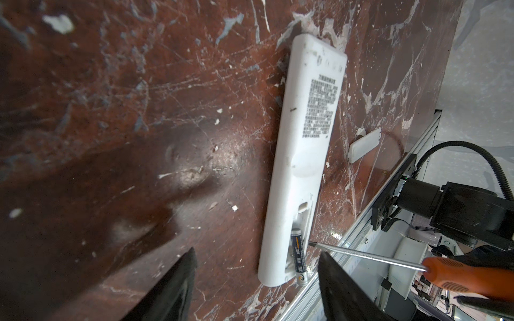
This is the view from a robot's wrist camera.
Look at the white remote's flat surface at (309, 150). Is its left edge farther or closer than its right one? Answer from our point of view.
closer
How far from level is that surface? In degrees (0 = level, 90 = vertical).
1 degree
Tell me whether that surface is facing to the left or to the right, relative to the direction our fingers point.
right
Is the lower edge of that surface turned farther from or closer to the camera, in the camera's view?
farther
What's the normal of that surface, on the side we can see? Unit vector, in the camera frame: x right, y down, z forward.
[0.60, 0.27, -0.76]
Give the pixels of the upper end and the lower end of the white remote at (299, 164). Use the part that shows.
(327, 35) and (272, 287)
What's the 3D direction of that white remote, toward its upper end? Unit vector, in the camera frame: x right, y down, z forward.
[0.17, -0.96, -0.21]
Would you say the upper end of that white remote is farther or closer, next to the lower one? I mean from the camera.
closer
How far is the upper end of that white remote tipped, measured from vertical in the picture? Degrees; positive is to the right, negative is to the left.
12
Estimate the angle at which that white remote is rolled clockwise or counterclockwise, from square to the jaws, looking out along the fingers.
CW by 10 degrees
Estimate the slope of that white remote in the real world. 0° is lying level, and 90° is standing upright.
0 degrees
